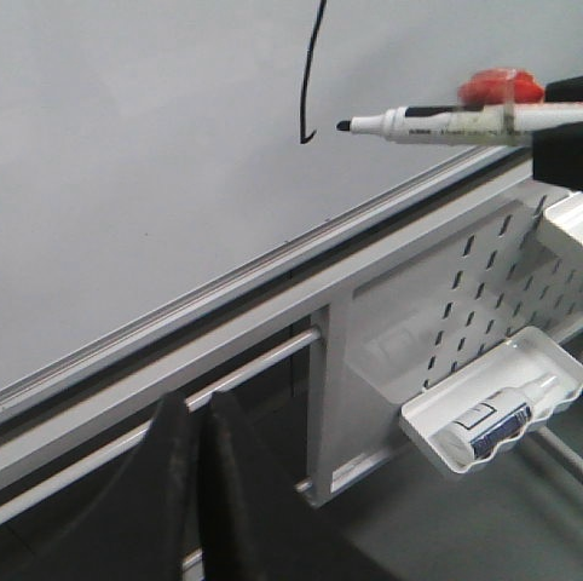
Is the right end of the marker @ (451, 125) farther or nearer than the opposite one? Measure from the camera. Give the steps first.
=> Ends: right (582, 124); left (336, 126)
Axis, left to right (right, down, forward): (0.83, 0.18, -0.54)
Result: Nearer
